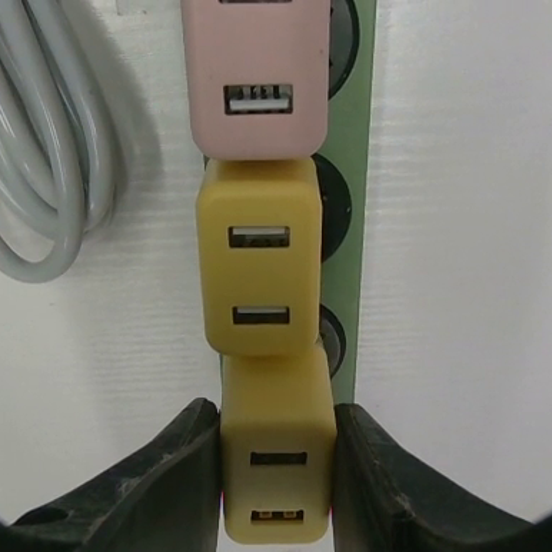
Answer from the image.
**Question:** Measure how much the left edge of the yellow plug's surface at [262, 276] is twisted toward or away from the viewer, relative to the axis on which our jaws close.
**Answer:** 1 degree toward the viewer

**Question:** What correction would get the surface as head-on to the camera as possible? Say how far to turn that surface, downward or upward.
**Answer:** Turn it 23 degrees upward

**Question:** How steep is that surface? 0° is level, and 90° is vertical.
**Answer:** 2 degrees

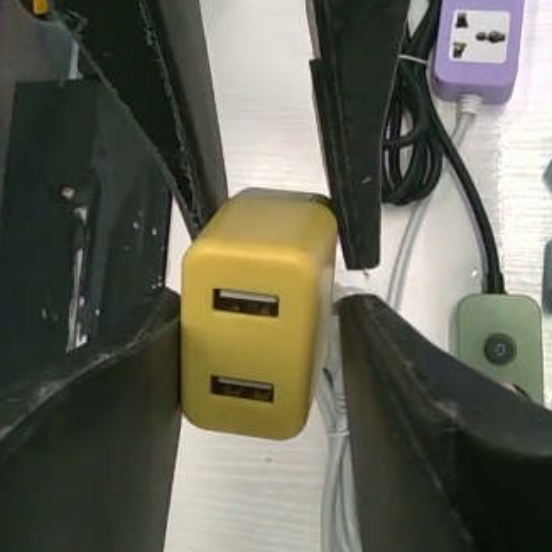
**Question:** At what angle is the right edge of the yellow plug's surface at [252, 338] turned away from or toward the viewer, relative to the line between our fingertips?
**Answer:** 9 degrees toward the viewer

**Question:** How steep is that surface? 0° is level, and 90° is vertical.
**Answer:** 27 degrees

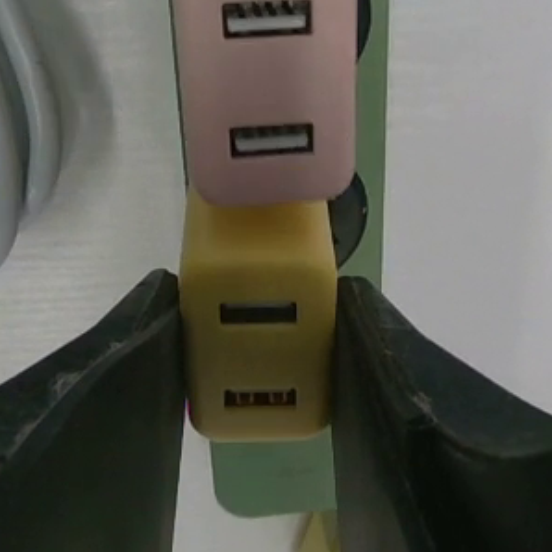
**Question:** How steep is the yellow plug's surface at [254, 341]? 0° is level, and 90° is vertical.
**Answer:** 3 degrees

